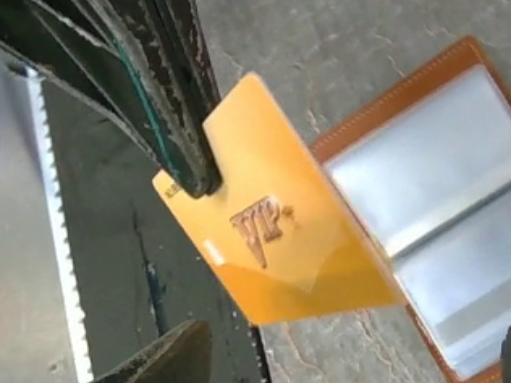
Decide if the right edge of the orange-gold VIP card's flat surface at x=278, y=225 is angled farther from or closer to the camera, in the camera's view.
closer
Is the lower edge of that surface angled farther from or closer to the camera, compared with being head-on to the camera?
farther
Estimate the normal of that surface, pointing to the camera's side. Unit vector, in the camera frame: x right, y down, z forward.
(-0.73, 0.42, -0.54)
